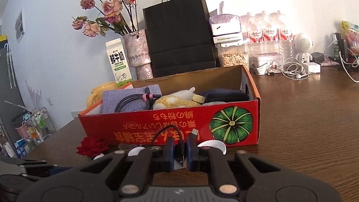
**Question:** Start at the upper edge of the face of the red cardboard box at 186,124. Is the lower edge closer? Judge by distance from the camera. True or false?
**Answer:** False

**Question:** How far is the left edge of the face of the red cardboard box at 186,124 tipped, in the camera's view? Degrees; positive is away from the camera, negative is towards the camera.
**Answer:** 15

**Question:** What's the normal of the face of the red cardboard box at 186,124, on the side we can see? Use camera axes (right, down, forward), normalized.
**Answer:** [-0.25, 0.43, -0.87]

